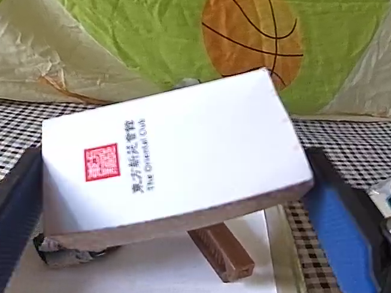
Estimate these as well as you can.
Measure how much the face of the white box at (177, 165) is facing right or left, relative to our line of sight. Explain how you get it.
Normal (right, down, forward): [-0.12, -0.39, -0.91]
Result: 10° left
